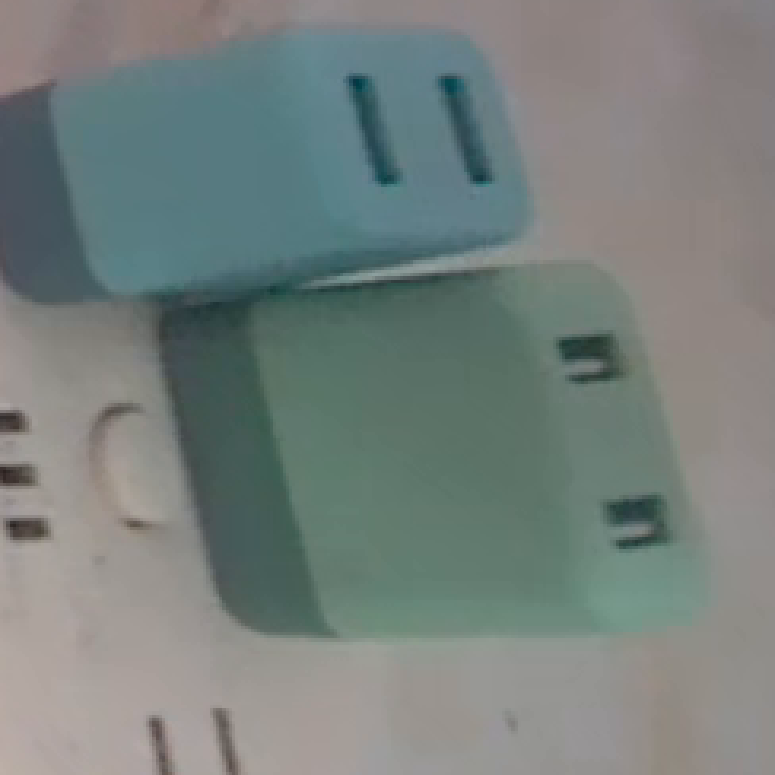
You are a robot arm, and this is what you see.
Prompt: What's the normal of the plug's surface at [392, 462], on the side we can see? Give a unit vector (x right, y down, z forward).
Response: (-0.50, 0.10, -0.86)

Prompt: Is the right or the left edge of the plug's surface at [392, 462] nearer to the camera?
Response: the right edge

